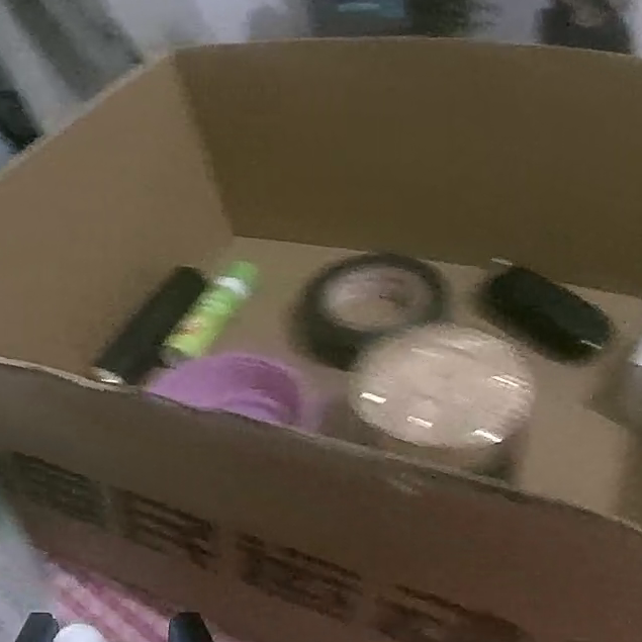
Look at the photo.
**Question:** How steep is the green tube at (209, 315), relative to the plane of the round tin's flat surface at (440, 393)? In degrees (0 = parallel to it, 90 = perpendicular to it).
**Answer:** 6°

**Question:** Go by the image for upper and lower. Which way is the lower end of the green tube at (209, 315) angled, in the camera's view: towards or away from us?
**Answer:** towards us

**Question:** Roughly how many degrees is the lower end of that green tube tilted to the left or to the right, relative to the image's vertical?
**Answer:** 37° to the left

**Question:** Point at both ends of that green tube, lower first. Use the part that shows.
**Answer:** (169, 368) and (249, 261)

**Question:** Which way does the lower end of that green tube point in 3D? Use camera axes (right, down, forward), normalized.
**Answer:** [-0.39, 0.63, -0.67]

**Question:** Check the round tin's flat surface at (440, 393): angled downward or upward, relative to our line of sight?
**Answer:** upward

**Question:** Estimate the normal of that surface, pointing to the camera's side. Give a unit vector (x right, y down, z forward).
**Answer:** [-0.21, -0.69, -0.70]

